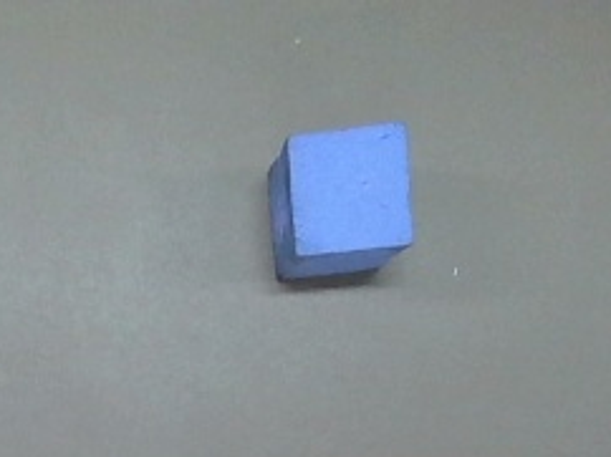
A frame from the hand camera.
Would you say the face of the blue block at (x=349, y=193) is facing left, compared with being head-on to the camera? No.
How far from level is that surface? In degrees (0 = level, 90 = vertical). 4 degrees.
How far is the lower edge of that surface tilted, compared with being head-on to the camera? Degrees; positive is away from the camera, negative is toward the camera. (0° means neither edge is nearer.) -12
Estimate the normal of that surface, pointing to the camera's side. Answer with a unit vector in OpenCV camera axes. (0.13, -0.18, -0.97)
